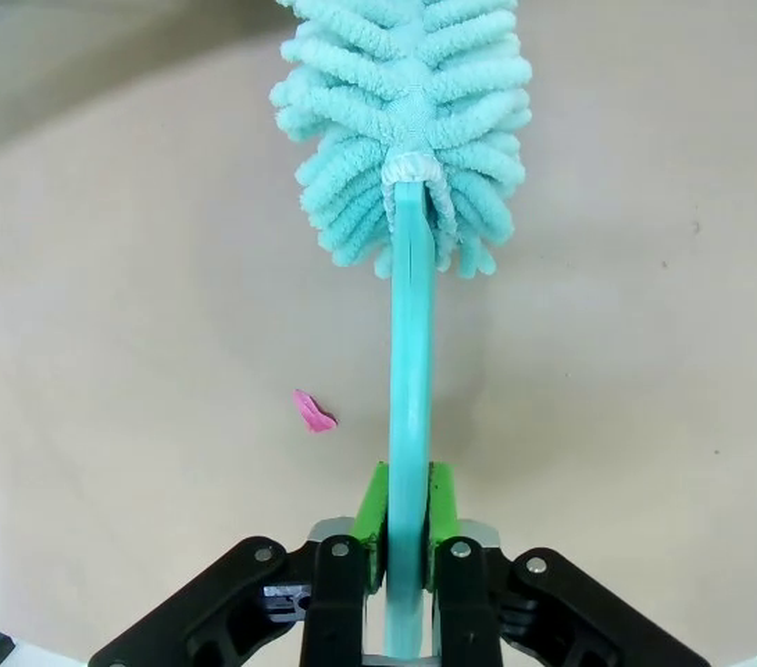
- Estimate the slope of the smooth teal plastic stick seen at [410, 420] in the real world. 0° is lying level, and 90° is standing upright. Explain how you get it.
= Ends: lower [402, 658]; upper [413, 182]
Axis, upper to lower (right, down, forward): x=-0.02, y=0.99, z=-0.13
Up: x=-0.14, y=0.15, z=-0.98
Result: 16 deg
